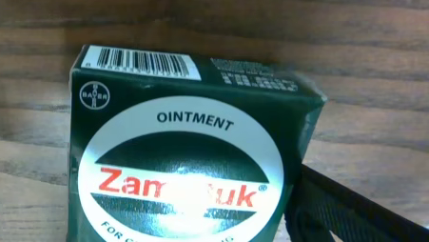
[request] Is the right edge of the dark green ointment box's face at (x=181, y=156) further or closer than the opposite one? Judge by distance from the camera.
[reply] Further
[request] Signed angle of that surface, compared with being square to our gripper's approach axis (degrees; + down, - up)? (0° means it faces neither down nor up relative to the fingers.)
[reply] -9
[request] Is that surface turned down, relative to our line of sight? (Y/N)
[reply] Y
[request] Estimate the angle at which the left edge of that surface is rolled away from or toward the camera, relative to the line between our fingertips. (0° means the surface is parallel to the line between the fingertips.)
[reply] Away from the camera by 1 degree
